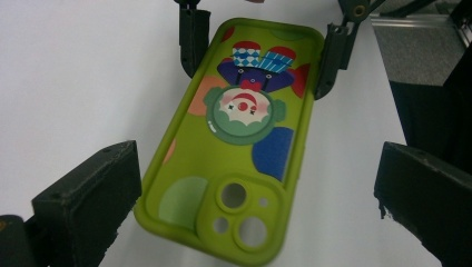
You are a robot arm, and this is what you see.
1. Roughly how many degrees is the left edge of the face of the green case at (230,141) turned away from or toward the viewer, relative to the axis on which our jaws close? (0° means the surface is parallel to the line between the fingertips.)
Away by 5 deg.
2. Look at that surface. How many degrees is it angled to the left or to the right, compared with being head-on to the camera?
Left by 6 deg.
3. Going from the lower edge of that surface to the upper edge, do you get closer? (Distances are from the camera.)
No.
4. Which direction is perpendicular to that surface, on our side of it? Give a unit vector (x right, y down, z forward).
(-0.08, -0.47, -0.88)
